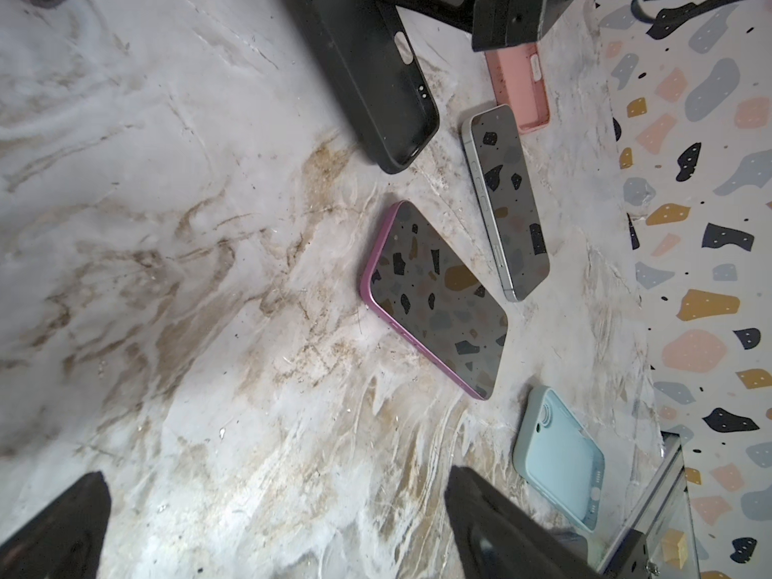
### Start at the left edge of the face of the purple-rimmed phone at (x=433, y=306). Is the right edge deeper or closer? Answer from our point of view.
Deeper

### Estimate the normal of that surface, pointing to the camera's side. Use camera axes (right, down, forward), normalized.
(0.75, -0.06, -0.66)

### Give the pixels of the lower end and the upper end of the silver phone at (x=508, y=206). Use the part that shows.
(x=530, y=299) and (x=484, y=111)

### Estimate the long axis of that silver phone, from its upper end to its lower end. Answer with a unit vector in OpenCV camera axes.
(0.29, 0.93, 0.23)

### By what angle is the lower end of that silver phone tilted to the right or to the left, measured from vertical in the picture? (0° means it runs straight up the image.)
To the right by 14 degrees

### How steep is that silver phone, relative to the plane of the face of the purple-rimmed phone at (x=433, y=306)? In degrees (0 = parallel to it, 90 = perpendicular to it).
1 degree

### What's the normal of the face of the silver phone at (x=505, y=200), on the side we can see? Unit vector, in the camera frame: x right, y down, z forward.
(0.71, -0.05, -0.70)

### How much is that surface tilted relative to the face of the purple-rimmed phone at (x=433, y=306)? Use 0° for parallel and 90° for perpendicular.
3 degrees

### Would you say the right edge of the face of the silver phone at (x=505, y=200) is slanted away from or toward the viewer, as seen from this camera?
Away from the viewer

